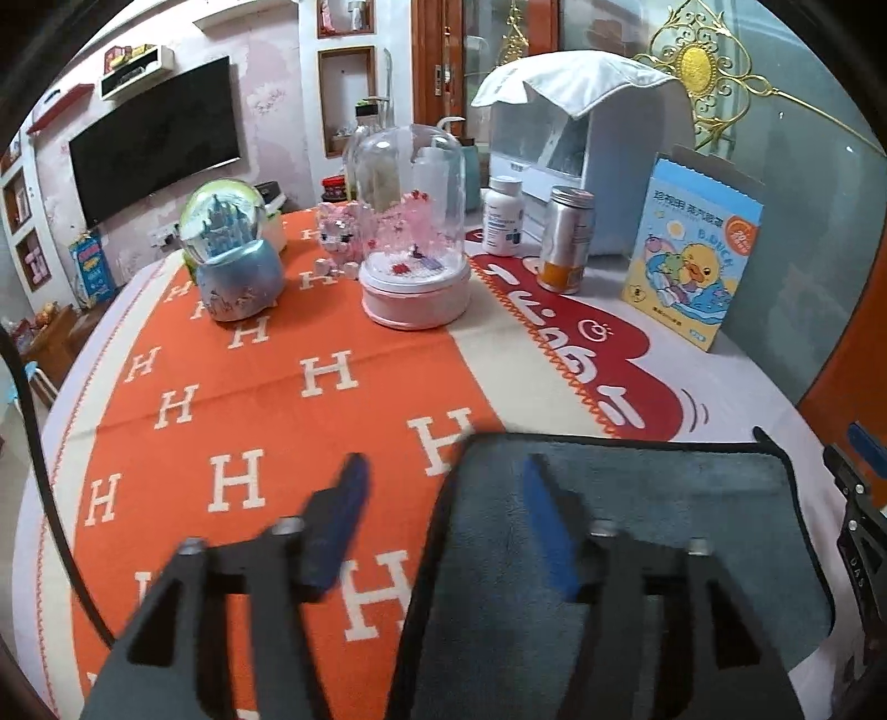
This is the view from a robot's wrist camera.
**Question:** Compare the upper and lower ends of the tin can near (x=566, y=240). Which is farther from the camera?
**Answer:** Lower

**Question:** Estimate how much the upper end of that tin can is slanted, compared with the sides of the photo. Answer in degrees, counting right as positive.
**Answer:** 11

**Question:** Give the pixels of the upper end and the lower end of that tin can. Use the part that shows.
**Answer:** (x=575, y=188) and (x=556, y=292)

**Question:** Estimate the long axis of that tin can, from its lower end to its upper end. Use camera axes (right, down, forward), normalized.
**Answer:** (0.04, -0.79, -0.61)

